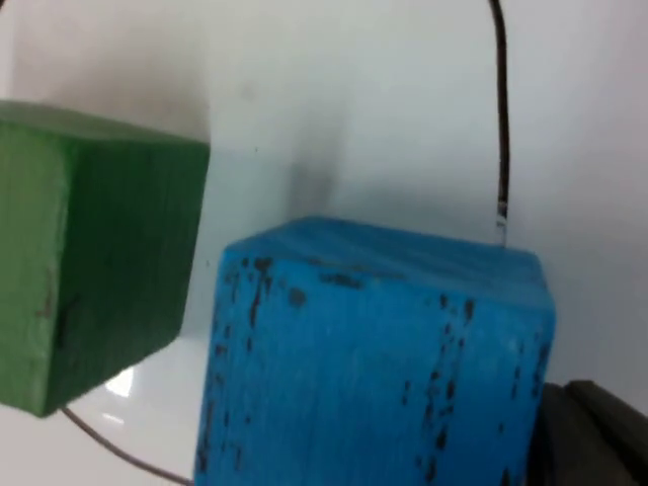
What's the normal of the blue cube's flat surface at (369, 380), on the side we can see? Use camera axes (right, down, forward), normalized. [-0.21, 0.06, -0.98]
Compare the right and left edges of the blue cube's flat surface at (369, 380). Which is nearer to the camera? Right.
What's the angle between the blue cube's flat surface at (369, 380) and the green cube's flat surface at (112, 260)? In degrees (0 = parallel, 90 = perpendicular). 87°.
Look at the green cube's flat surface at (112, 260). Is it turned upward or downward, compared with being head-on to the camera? Down.
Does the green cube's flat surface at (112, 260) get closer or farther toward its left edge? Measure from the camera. Closer.
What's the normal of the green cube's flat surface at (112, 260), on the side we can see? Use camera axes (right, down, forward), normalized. [0.94, 0.22, -0.25]
